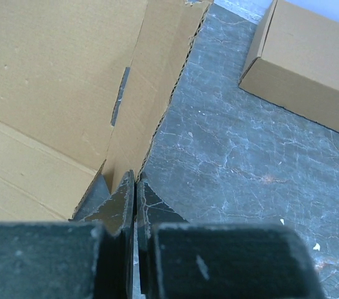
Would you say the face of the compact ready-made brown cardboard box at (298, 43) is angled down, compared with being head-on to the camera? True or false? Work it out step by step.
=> Normal (right, down, forward): x=0.24, y=-0.46, z=-0.85
Result: false
